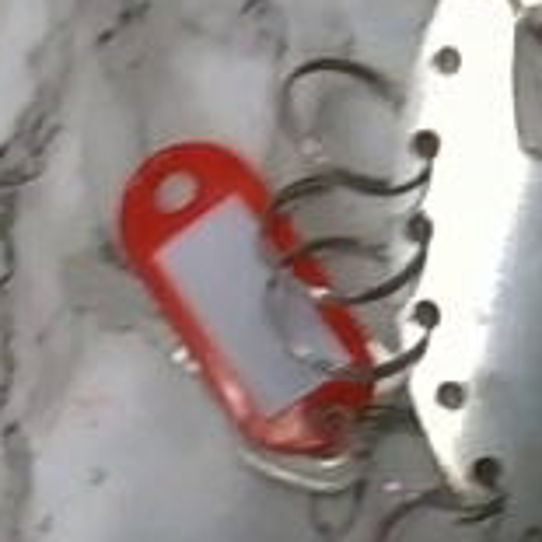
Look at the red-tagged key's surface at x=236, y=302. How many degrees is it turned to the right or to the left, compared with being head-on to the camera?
13° left
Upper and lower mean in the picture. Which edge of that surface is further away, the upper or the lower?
Upper
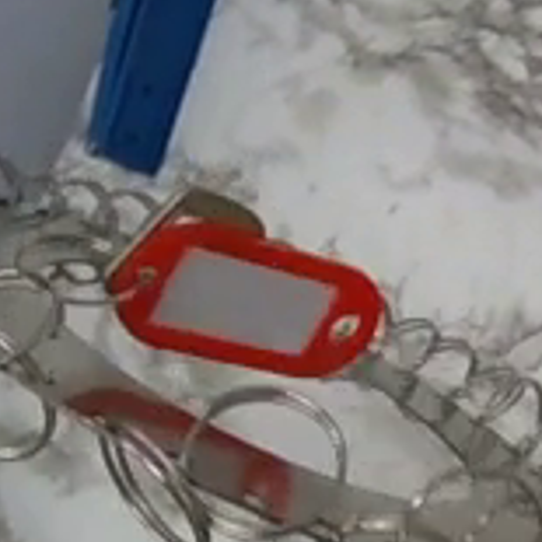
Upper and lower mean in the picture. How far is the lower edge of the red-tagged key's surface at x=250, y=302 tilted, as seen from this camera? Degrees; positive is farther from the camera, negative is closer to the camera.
10
